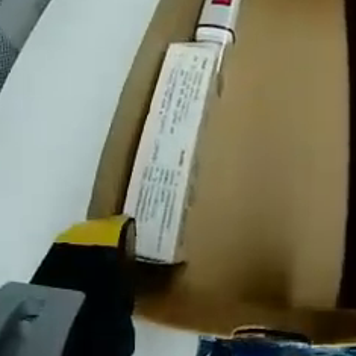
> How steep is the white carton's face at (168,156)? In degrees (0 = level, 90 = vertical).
0°
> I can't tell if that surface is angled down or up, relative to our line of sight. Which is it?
up
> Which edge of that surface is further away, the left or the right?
left
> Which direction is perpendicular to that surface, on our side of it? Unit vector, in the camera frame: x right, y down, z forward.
x=-0.15, y=-0.24, z=-0.96
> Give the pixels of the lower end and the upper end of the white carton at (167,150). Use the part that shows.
(147,260) and (193,40)
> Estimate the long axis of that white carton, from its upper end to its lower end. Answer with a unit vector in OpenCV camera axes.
x=-0.18, y=0.96, z=-0.21
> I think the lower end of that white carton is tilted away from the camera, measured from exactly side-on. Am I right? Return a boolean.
false
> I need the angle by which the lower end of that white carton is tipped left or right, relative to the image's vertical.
left by 12°
